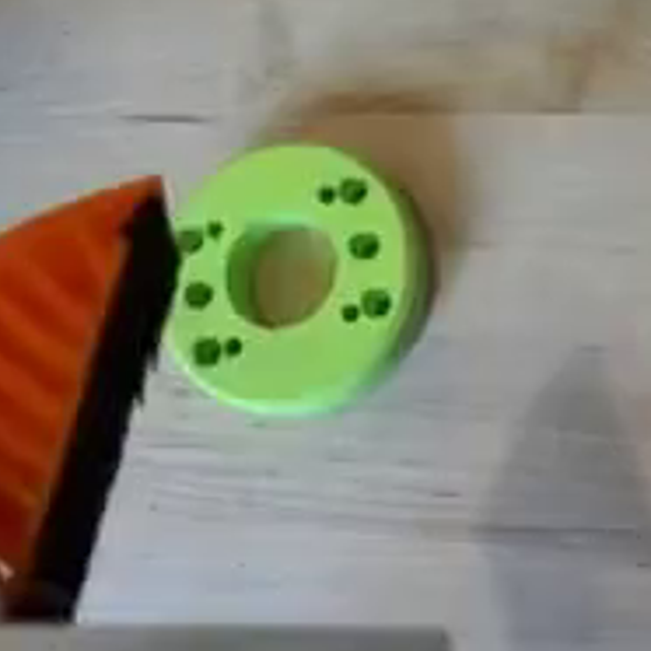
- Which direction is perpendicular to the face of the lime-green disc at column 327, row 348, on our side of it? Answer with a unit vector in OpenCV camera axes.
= [-0.32, -0.23, -0.92]
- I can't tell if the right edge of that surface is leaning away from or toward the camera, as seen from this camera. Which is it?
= toward
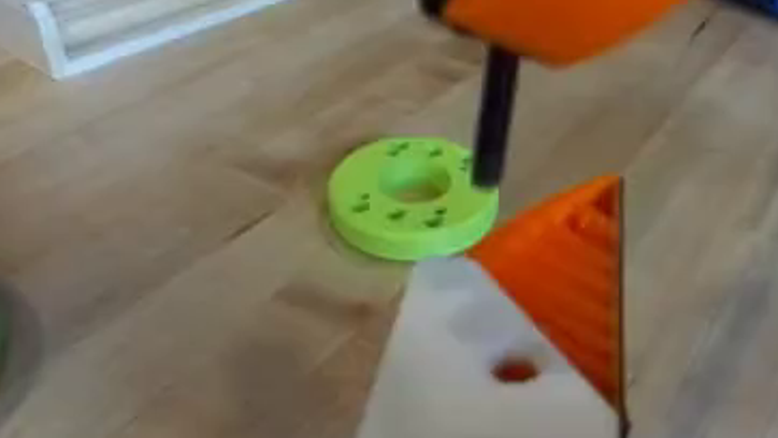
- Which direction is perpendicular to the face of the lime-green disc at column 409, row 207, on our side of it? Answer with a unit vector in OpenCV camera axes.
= [-0.08, -0.76, -0.64]
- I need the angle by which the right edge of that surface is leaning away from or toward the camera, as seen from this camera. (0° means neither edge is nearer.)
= 6° toward
